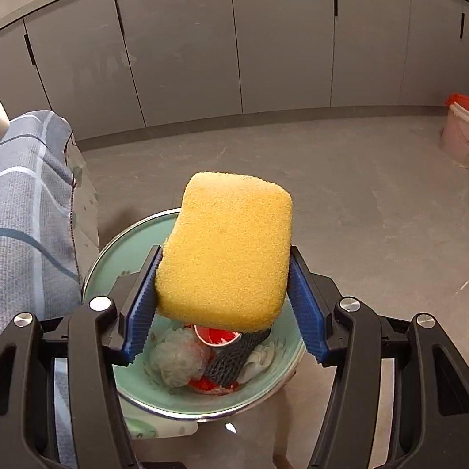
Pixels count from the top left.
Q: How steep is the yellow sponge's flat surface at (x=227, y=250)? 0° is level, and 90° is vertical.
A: 8°
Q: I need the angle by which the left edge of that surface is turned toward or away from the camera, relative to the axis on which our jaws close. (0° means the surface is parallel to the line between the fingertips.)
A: 3° away
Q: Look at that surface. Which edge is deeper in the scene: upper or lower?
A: upper
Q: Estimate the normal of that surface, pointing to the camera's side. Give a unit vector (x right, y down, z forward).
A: x=-0.02, y=-0.49, z=-0.87
